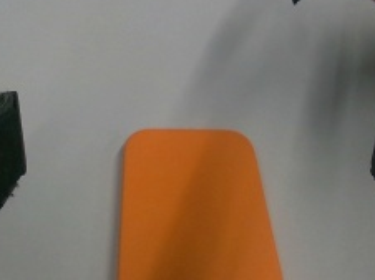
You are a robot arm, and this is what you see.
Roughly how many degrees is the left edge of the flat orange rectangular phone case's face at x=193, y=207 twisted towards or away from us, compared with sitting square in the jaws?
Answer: 4° towards.
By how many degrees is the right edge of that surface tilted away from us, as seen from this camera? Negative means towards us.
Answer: 8
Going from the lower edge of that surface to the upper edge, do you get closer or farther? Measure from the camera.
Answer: Farther.
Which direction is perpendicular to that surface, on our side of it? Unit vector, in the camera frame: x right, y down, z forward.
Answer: (0.11, -0.55, -0.83)
